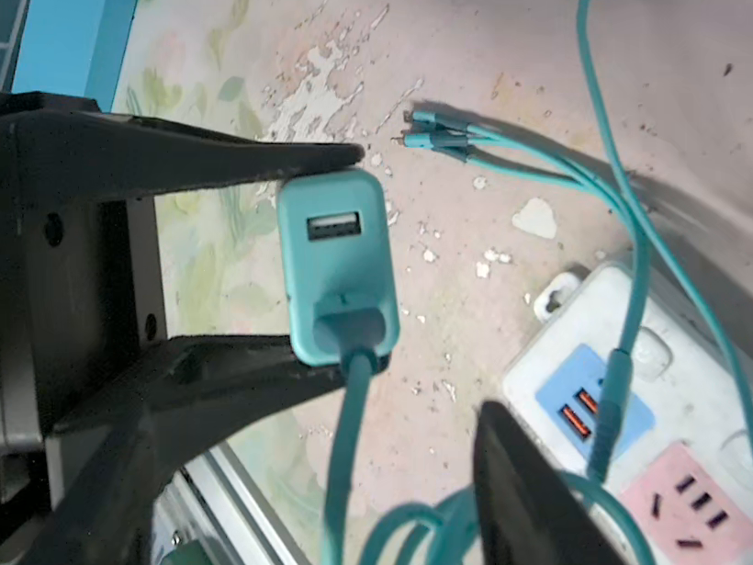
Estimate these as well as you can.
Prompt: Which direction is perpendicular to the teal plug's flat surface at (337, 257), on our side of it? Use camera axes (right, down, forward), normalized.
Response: (0.19, 0.23, -0.95)

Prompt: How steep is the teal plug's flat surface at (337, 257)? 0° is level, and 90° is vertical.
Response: 45 deg

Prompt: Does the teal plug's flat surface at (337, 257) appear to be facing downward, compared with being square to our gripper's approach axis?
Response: no

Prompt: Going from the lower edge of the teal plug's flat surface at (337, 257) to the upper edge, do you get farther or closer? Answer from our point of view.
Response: closer

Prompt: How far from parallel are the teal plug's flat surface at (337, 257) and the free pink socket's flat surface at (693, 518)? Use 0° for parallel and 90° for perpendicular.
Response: 46 deg

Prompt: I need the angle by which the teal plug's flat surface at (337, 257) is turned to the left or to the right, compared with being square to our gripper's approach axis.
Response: 5 deg to the right

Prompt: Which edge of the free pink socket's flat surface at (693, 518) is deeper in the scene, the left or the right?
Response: the left edge

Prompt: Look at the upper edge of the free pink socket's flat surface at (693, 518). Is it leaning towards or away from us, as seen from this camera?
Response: towards us

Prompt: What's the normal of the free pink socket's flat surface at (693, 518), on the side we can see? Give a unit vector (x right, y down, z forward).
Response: (-0.57, 0.19, -0.80)

